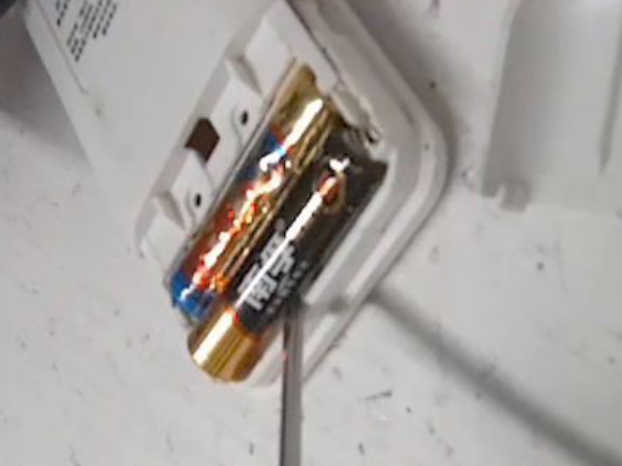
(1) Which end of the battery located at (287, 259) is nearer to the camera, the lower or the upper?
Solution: the upper end
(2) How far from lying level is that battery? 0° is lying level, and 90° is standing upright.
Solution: 4 degrees
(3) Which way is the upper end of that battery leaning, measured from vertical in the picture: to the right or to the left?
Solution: to the right
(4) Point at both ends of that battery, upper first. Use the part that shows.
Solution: (368, 142) and (207, 373)
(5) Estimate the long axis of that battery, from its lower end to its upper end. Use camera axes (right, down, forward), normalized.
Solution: [0.55, -0.73, -0.41]
